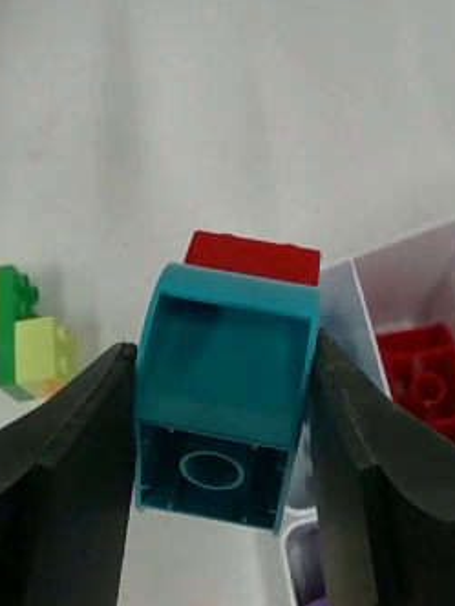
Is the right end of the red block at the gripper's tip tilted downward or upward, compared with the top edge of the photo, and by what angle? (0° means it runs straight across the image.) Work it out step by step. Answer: Ends: right (319,269); left (187,246)
Result: downward by 10 degrees
